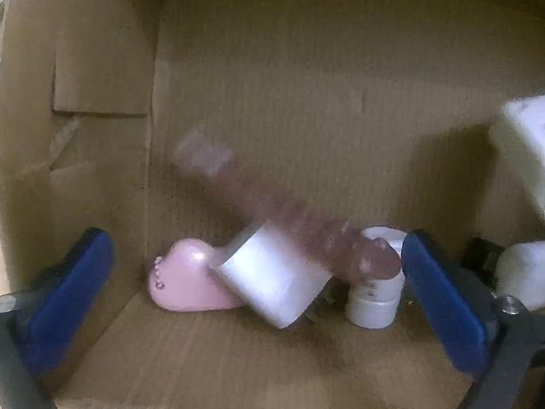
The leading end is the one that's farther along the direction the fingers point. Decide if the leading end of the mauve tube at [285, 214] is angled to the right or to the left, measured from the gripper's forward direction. Left.
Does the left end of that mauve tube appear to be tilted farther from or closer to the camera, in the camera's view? Farther.
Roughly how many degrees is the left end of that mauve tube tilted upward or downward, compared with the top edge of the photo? 32 deg up.
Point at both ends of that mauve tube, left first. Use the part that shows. [178, 143] and [395, 279]
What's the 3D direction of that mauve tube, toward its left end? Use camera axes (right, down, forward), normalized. (-0.82, -0.53, 0.21)
